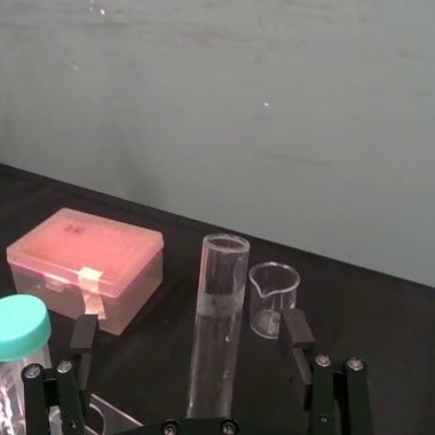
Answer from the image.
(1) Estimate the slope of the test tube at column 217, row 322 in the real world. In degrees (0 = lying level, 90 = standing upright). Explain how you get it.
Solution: Ends: lower column 208, row 420; upper column 225, row 234
Axis, upper to lower (right, down, forward): (-0.08, 0.96, 0.28)
Up: (0.01, -0.84, -0.54)
Result: 74 degrees.
